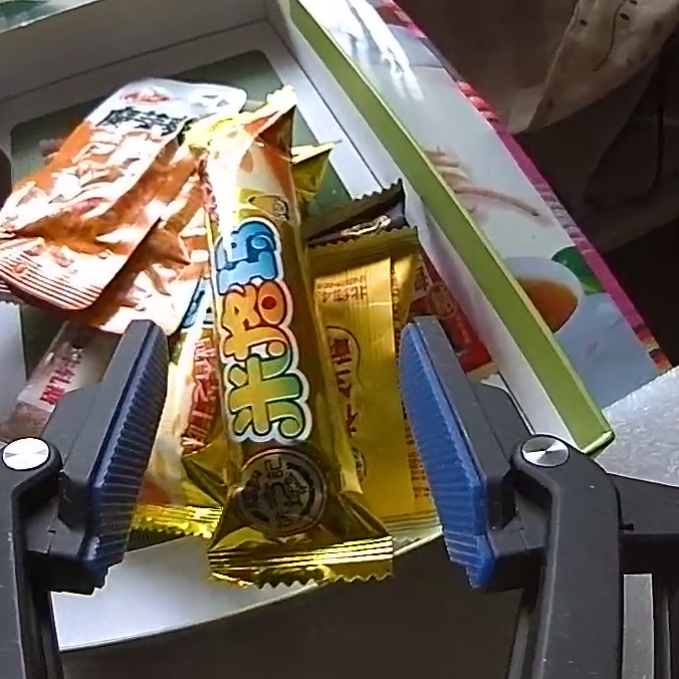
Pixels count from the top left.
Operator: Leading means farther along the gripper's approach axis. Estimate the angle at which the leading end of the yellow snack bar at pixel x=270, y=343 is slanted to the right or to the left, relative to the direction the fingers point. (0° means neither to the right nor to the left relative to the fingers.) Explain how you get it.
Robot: Ends: upper x=236, y=95; lower x=307, y=588
Axis, lower to upper (right, down, forward): [-0.19, -0.89, 0.41]
Fingers: [-0.09, -0.50, 0.86]
Result: 9° left
